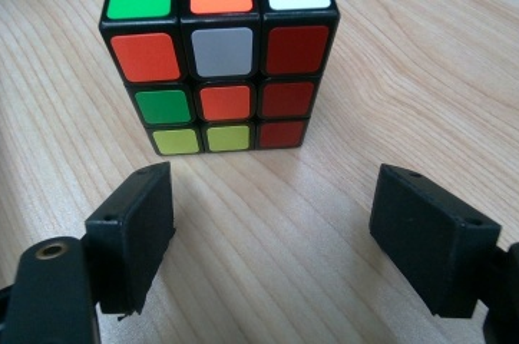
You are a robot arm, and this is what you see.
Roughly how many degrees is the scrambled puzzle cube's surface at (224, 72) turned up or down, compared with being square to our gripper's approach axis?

43° down.

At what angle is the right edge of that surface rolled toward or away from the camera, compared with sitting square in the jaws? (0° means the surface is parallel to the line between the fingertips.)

5° away from the camera.

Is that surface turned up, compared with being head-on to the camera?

No.

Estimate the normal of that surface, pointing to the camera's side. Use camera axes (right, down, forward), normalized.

(0.10, 0.87, -0.48)

